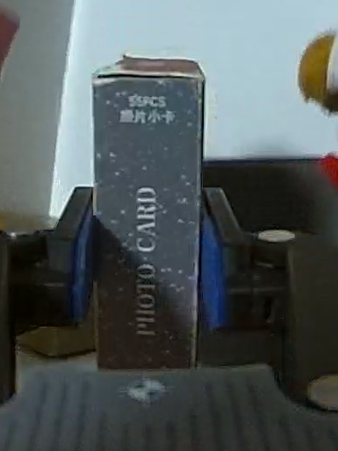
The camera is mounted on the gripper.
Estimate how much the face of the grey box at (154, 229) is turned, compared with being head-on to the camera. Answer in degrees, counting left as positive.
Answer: 0
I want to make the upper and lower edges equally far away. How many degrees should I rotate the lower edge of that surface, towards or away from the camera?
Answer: turn it towards the camera by 17 deg
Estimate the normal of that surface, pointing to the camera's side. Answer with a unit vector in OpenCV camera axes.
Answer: [0.02, 0.29, -0.96]
